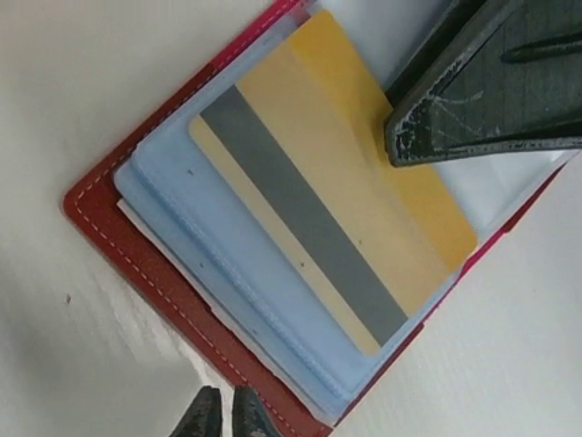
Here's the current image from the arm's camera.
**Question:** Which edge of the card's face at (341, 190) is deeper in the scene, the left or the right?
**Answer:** Right.

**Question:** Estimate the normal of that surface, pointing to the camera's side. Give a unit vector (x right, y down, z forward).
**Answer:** [0.41, -0.08, -0.91]

